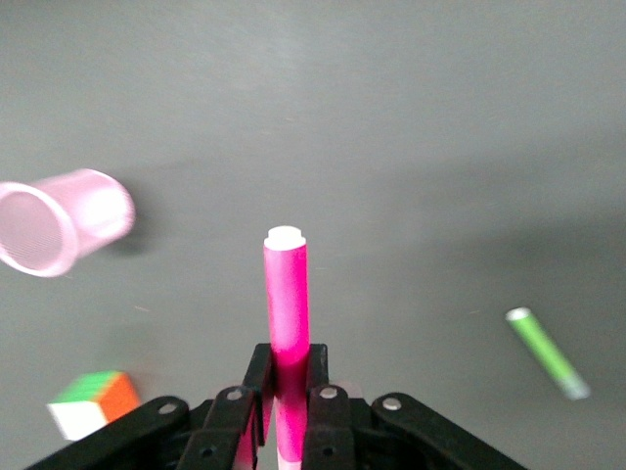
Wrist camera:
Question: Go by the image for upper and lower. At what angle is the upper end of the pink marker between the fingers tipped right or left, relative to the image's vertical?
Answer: Left by 2 degrees.

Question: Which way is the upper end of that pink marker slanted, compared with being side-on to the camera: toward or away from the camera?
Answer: Toward.

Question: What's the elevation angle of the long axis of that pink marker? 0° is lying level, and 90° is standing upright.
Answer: 2 degrees.

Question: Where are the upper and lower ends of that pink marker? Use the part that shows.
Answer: (x=284, y=226) and (x=294, y=469)

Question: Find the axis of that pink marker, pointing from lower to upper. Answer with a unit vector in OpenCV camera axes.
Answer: [-0.01, -0.96, -0.29]

